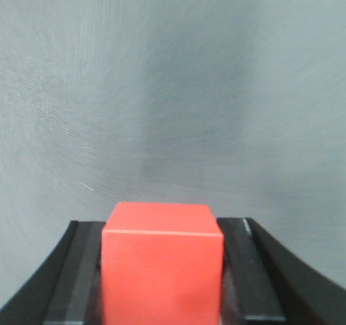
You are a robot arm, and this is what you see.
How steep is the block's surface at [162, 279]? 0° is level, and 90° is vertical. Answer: 12°
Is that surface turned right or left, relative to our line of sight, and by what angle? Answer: 1° right
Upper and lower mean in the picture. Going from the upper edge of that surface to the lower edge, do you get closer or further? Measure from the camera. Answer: Further
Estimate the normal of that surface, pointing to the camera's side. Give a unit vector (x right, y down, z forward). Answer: x=0.05, y=0.20, z=-0.98
